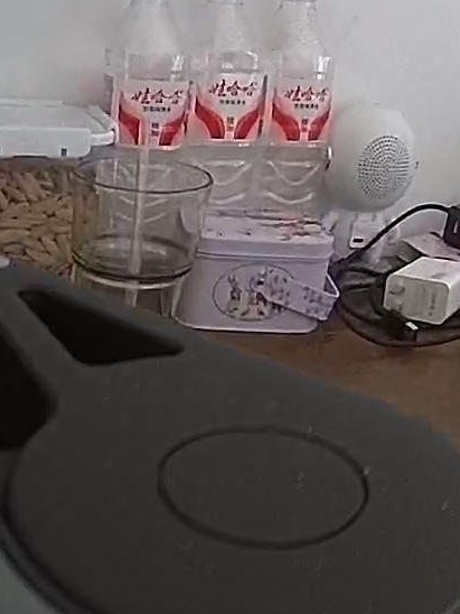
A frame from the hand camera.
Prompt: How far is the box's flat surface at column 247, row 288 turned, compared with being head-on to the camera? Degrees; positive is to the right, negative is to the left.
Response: 11

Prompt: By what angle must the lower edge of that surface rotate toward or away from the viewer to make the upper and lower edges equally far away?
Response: turn it toward the viewer by 19 degrees

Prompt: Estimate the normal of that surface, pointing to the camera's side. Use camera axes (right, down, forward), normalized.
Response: (0.16, 0.34, -0.92)

